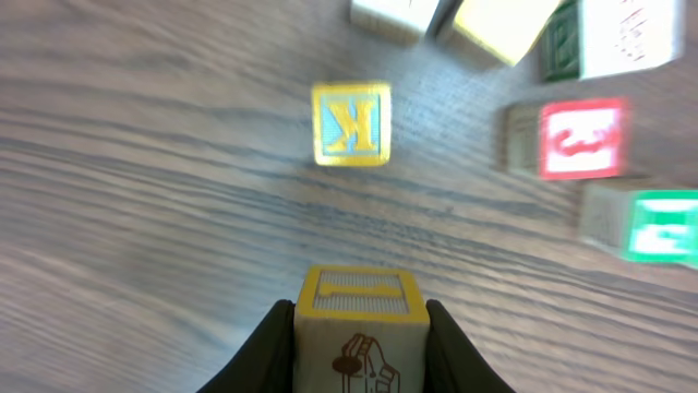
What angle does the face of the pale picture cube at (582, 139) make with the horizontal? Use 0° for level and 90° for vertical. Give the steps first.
Normal (right, down, forward): [-0.01, 0.24, -0.97]
Up: [-0.02, 0.20, -0.98]
Result: 2°

